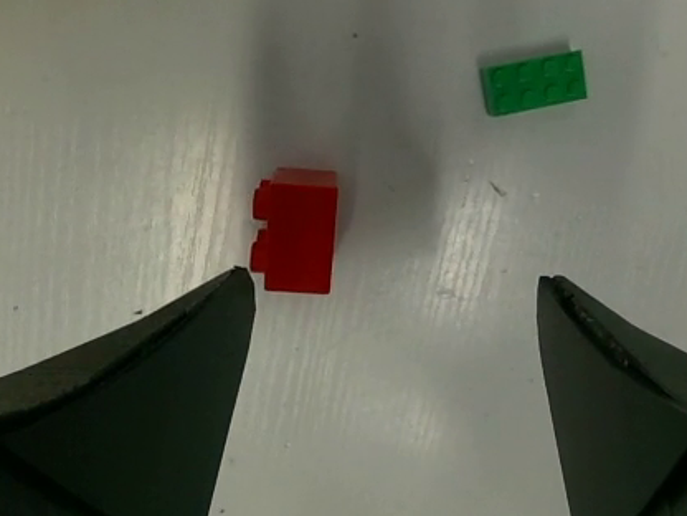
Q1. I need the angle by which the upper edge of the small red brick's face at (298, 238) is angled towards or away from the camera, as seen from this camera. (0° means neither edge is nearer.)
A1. 13° towards

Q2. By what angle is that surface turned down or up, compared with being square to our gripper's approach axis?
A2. 40° up

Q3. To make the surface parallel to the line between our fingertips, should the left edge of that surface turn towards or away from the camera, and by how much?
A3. turn it 9° away from the camera

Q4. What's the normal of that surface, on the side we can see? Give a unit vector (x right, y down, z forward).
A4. (0.03, 0.26, -0.97)

